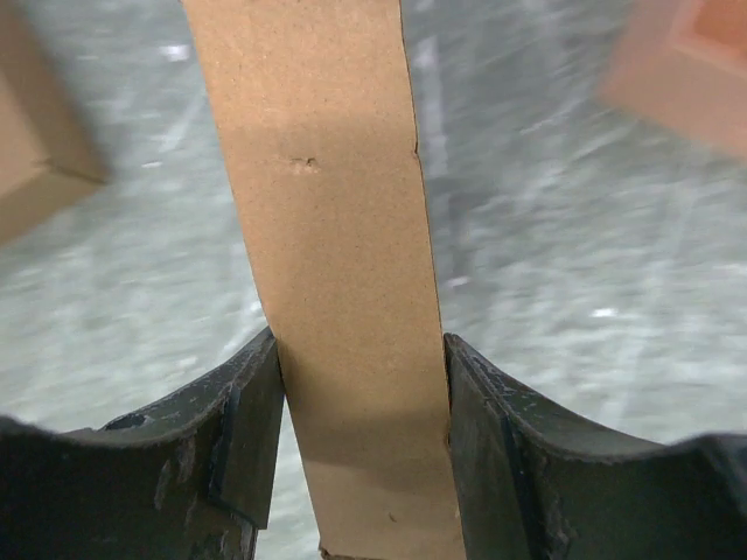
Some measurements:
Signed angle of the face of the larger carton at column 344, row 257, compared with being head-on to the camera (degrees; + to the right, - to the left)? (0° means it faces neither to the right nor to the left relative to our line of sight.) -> -7
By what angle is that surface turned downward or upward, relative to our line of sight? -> Downward by 16 degrees.
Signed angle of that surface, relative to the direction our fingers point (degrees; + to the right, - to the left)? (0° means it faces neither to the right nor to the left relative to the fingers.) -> -3
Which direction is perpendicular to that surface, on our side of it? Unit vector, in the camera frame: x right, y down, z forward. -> [-0.06, 0.32, -0.94]
